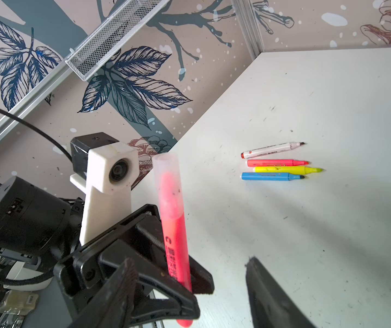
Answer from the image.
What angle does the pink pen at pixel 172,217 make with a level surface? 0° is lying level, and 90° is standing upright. 53°
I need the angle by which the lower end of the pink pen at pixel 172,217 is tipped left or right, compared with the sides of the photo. 7° right
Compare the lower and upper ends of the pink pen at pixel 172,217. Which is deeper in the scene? The lower end
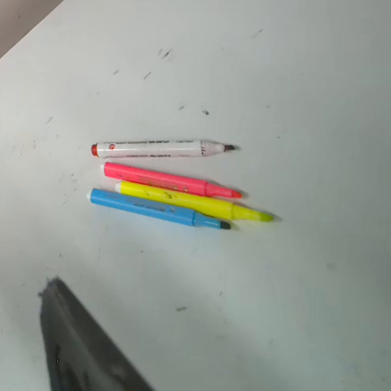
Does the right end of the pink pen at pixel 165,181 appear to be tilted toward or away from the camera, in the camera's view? Toward the camera
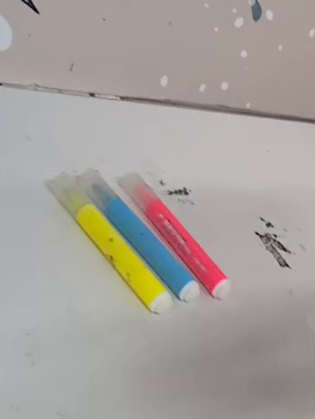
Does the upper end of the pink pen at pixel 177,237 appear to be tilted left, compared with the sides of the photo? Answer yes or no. Yes
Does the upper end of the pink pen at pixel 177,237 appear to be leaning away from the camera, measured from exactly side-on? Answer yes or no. Yes
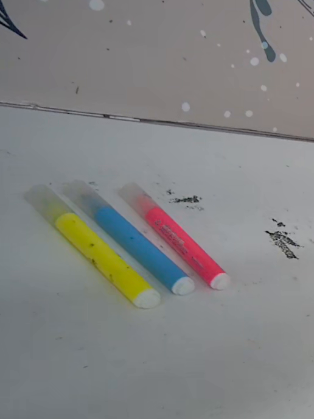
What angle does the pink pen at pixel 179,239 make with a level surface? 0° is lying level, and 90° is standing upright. 1°
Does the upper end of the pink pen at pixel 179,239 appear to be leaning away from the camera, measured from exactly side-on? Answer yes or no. Yes
